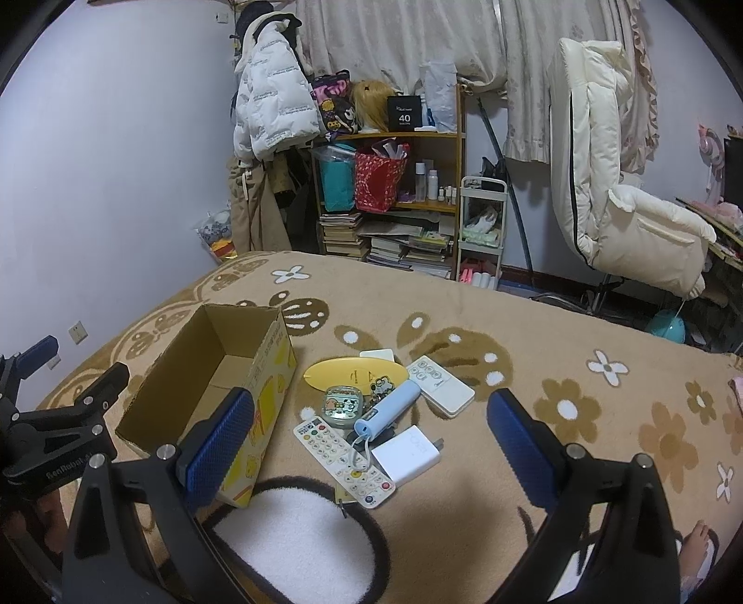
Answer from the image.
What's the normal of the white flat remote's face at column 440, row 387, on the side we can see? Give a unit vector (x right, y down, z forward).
(-0.13, -0.82, -0.55)

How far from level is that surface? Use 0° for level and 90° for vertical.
4 deg

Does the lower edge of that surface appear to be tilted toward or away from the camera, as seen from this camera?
toward

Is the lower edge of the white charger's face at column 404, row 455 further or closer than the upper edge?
closer

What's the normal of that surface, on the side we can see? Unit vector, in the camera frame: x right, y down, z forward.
(-0.11, -0.82, -0.56)

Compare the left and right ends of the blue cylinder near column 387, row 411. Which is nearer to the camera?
left

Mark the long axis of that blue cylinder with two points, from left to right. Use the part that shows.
column 358, row 438 and column 416, row 383

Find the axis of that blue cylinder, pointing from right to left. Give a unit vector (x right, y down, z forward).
(-0.59, 0.26, -0.77)

